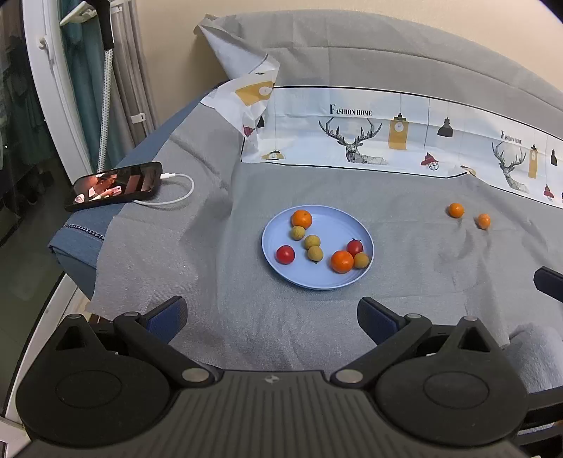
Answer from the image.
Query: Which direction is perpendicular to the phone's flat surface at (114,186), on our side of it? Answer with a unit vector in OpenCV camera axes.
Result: [0.07, -0.66, -0.74]
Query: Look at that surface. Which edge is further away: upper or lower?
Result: Upper.
